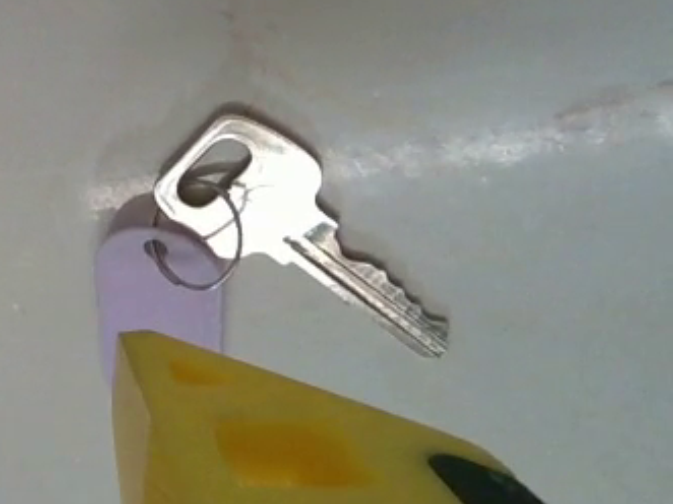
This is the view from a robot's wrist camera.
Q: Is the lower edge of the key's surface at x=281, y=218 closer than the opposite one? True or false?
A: False.
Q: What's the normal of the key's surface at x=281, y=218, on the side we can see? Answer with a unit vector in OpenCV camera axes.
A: [-0.07, 0.57, -0.82]
